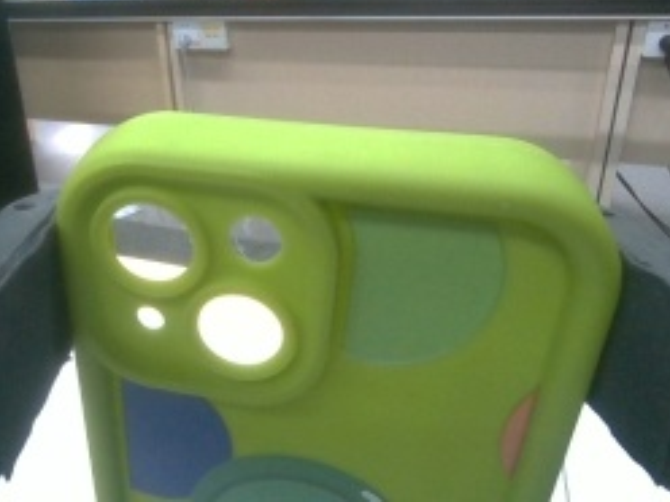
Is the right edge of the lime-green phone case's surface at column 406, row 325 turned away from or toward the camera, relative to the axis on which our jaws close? Toward
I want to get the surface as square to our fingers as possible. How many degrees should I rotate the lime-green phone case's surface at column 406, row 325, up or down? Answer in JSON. {"turn": "down", "degrees": 1}
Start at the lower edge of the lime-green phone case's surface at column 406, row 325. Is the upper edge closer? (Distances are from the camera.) Yes
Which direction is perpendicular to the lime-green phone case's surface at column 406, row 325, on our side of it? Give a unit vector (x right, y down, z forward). [-0.01, 0.39, -0.92]
